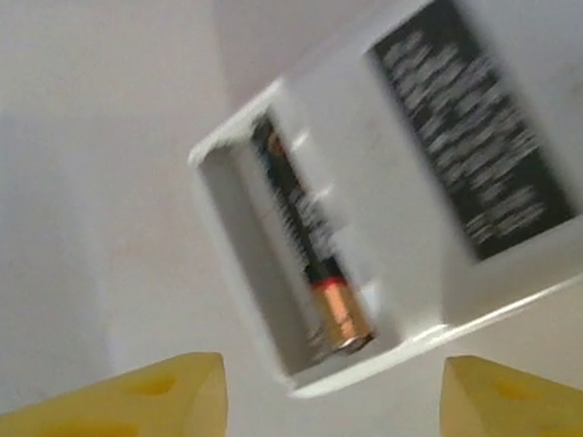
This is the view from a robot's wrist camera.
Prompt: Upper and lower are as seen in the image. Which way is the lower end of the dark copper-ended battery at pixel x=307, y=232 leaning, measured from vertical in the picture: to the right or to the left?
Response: To the right

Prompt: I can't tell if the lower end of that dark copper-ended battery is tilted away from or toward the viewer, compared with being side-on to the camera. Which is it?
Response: Toward the viewer

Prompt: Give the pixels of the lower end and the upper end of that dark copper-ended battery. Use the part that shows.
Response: x=357, y=350 and x=258, y=117

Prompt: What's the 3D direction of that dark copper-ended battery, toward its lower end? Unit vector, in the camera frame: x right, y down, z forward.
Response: (0.38, 0.91, -0.18)

